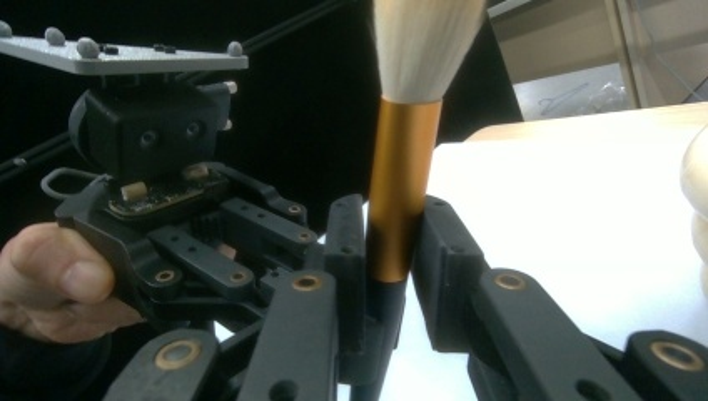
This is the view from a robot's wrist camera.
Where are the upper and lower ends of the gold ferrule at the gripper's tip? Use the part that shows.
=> (414, 99) and (383, 282)
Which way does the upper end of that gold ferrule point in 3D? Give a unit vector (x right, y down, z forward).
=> [0.12, -0.93, -0.34]
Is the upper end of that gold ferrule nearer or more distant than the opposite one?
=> Nearer
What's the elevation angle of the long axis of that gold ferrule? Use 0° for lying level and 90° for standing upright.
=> 55°
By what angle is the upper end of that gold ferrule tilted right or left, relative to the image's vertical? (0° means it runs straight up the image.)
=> Right by 9°
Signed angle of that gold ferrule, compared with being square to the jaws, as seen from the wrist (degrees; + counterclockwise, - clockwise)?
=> -6
